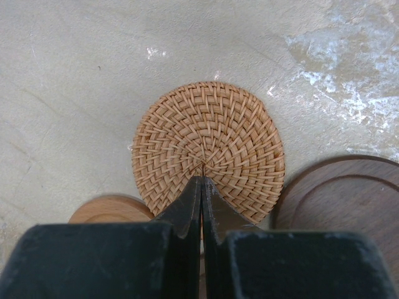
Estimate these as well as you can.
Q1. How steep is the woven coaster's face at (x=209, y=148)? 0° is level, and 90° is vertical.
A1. 2°

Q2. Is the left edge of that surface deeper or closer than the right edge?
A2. Deeper

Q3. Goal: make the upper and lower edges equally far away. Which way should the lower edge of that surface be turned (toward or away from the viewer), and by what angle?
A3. Turn it toward the viewer by 4°

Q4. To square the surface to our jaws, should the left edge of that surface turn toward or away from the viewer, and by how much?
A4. Turn it toward the viewer by 11°

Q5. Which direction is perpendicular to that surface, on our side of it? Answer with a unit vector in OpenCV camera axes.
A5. (-0.21, 0.07, -0.98)

